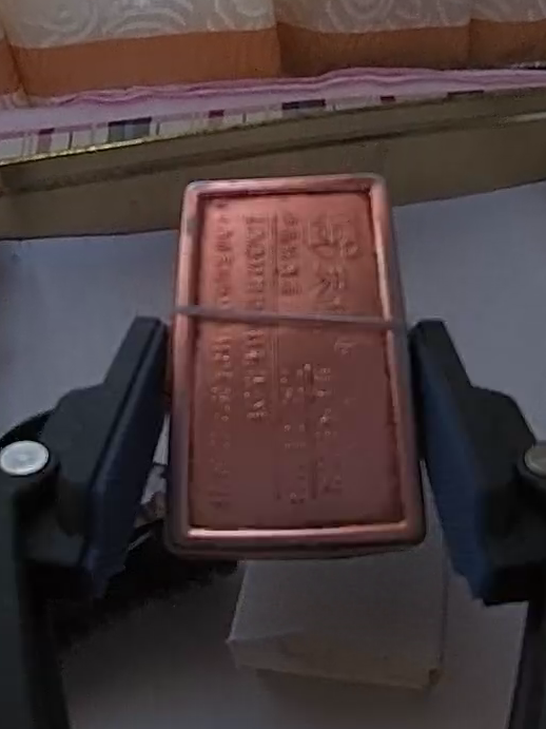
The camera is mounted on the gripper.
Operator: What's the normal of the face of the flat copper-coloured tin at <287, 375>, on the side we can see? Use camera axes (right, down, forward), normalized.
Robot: (-0.03, -0.38, -0.92)
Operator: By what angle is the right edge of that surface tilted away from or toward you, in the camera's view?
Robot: 1° toward.
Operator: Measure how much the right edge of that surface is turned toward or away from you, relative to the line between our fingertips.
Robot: 1° toward.
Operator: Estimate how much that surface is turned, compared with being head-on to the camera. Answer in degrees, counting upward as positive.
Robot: 21
